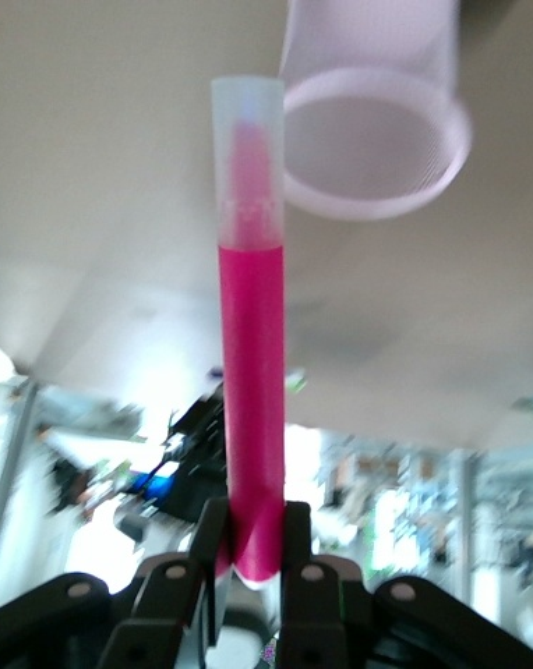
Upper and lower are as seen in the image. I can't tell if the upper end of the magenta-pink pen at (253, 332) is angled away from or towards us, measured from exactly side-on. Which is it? Towards us.
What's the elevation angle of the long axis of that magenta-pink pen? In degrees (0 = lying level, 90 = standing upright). 50°.
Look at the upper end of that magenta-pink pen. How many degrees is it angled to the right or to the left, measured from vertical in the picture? To the left by 1°.
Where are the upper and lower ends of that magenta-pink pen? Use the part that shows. (250, 77) and (256, 585)
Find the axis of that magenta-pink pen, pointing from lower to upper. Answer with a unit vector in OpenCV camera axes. (0.00, -0.94, -0.33)
